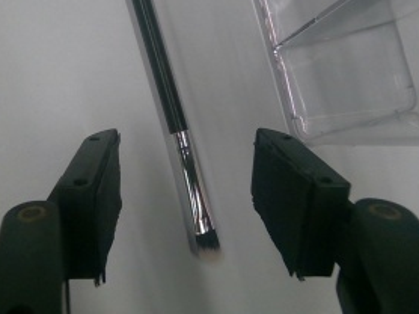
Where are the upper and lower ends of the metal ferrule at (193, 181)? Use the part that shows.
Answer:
(181, 131) and (205, 233)
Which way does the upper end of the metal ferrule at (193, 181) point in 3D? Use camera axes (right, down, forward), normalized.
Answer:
[-0.22, -0.97, -0.09]
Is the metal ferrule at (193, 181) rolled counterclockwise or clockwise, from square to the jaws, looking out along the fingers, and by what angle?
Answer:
14° CCW
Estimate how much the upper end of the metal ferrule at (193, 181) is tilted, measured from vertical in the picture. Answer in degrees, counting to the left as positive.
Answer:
13
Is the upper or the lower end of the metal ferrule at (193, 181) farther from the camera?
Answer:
lower
